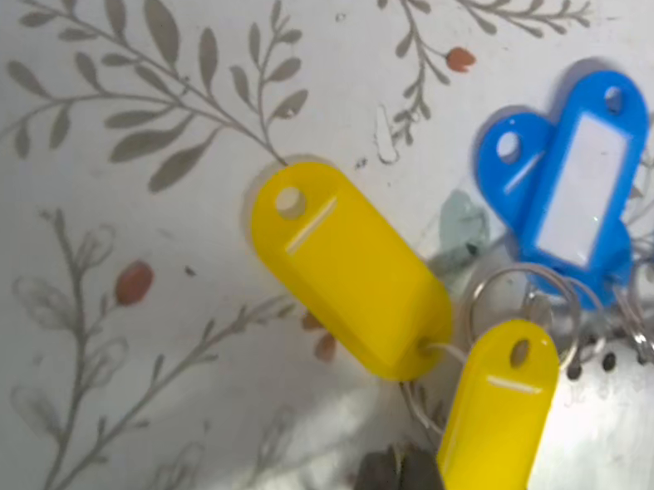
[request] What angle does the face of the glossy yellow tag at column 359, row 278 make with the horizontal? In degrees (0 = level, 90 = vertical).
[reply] 3°
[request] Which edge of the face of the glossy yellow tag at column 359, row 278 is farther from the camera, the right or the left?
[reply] the right edge
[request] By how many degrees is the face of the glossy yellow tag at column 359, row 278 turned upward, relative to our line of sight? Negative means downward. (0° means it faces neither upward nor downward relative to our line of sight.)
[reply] -12
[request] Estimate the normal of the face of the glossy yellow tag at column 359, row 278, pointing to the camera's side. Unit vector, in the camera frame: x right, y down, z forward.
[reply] (0.17, 0.15, -0.97)
